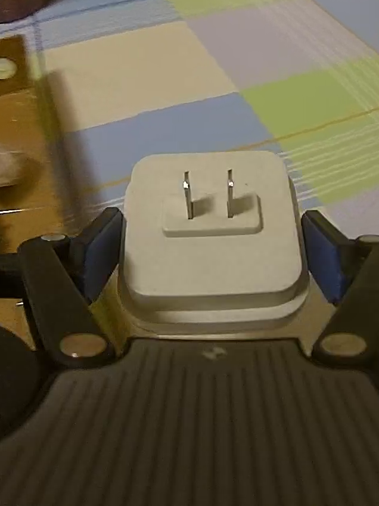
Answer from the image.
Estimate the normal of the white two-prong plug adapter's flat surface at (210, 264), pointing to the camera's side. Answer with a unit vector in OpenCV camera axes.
[-0.08, -0.46, -0.89]
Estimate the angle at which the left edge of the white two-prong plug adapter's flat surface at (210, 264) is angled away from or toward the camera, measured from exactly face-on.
away by 3 deg
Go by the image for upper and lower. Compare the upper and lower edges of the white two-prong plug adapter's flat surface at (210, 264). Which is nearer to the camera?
lower
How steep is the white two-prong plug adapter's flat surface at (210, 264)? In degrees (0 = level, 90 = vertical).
3 deg
